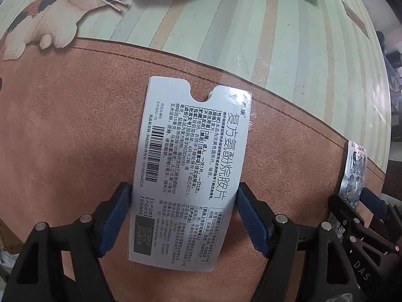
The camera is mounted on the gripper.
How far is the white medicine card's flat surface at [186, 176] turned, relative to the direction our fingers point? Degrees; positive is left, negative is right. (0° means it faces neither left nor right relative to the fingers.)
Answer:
3
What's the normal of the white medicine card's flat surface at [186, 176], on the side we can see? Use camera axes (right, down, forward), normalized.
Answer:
(0.08, 0.06, -1.00)
